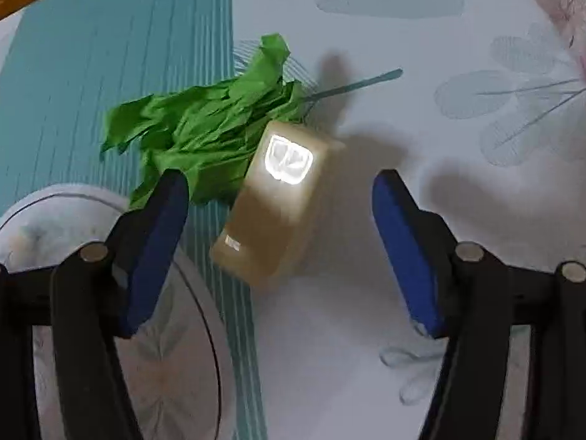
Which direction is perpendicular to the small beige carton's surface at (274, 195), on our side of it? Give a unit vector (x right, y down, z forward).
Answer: [-0.35, 0.16, -0.92]
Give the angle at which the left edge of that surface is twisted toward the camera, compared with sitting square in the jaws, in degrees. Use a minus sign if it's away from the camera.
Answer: -22
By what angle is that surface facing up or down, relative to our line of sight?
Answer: Down by 6 degrees
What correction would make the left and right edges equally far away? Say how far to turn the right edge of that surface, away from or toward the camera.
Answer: Turn it away from the camera by 23 degrees
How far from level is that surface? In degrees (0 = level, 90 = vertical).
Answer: 23 degrees
